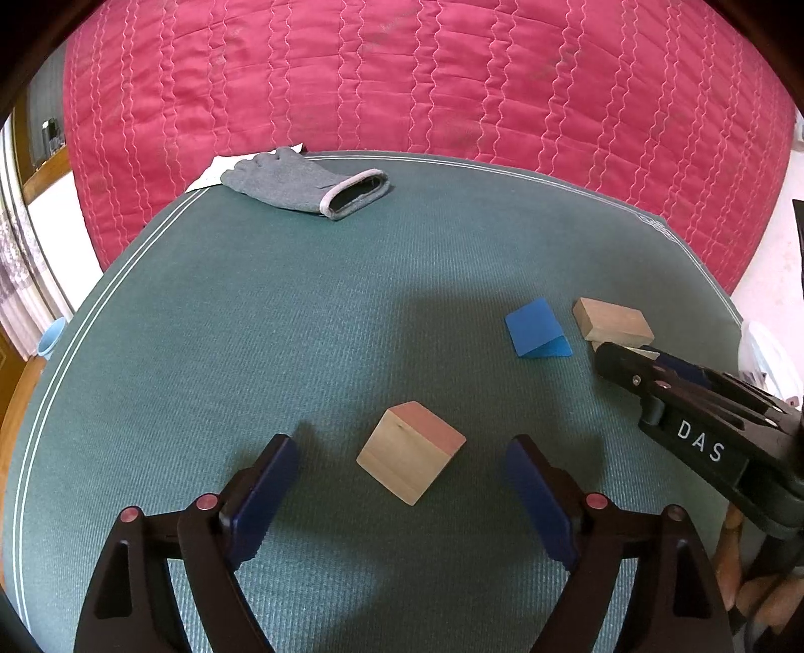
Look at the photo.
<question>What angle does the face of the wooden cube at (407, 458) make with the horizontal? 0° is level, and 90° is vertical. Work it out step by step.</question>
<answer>Normal (right, down, forward): [-0.47, 0.03, -0.88]
Up: [0.07, -0.67, -0.74]
Result: 53°</answer>
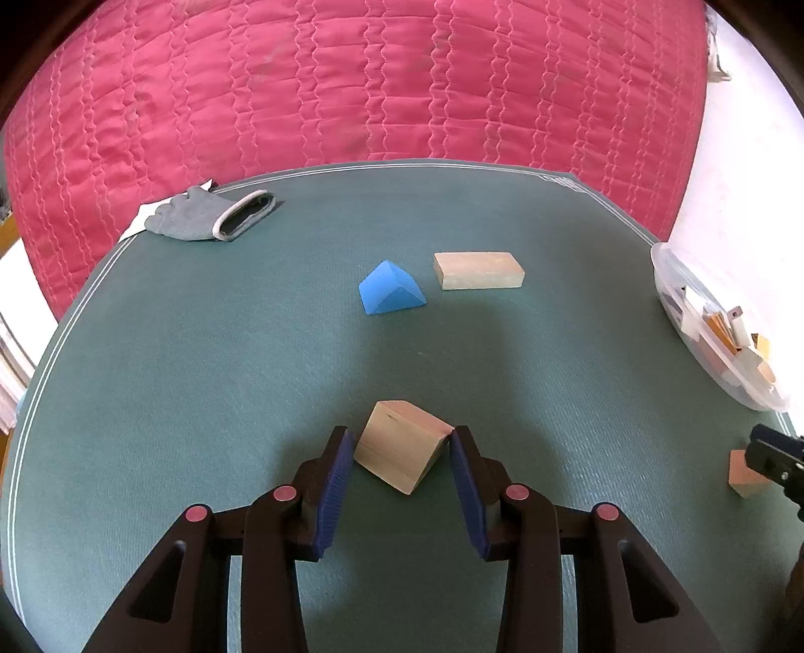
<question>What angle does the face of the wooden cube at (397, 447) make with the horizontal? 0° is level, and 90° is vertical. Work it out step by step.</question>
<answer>Normal (right, down, forward): [-0.35, -0.03, -0.94]
Up: [0.03, -0.70, -0.71]
Result: 47°</answer>
